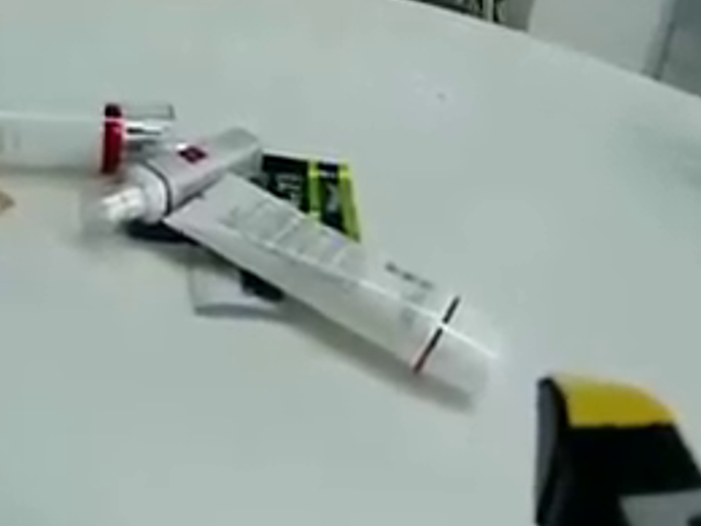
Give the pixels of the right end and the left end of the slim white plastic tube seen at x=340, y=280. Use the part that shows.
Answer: x=498, y=364 and x=183, y=191
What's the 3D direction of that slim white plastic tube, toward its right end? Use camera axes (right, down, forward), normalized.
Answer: (0.85, 0.46, -0.24)
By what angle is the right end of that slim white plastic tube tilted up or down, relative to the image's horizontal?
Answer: down by 29 degrees
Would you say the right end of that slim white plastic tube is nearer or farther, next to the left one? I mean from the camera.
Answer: nearer
